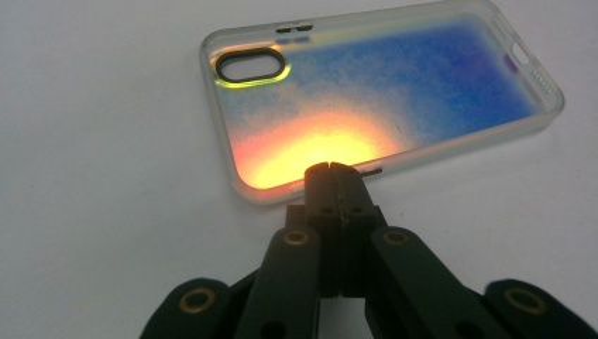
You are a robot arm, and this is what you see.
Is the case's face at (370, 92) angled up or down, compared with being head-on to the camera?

up

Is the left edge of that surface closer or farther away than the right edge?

closer

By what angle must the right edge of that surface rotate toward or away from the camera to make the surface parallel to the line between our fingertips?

turn it 5 degrees toward the camera

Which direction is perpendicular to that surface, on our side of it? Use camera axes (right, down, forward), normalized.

x=0.09, y=-0.35, z=-0.93

